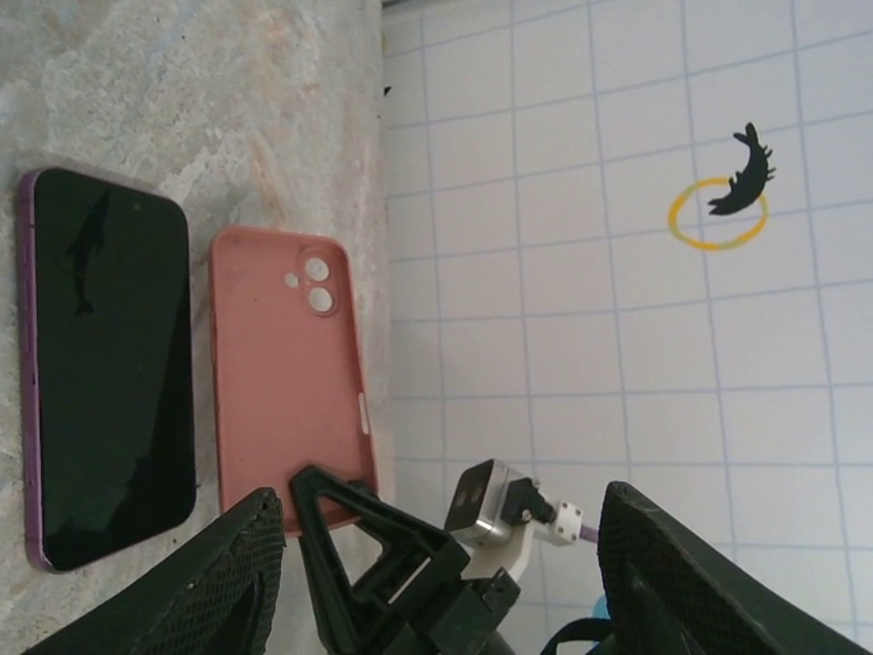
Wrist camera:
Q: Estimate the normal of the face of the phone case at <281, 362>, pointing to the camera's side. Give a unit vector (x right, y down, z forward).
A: x=0.56, y=-0.28, z=-0.78
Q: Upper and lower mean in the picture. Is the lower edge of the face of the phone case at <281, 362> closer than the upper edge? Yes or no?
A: Yes.
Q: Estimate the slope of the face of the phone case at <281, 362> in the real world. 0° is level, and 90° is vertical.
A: 37°.
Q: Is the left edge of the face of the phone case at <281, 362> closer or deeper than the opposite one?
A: Closer.
